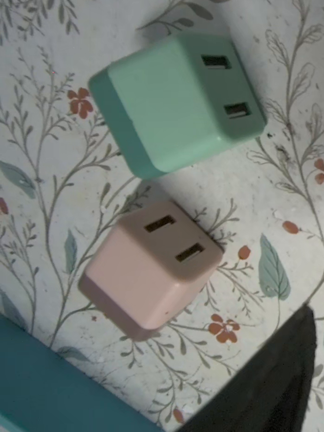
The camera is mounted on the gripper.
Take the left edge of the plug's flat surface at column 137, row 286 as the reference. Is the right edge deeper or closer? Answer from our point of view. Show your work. Normal (right, down, forward): (-0.69, 0.36, -0.62)
Result: closer
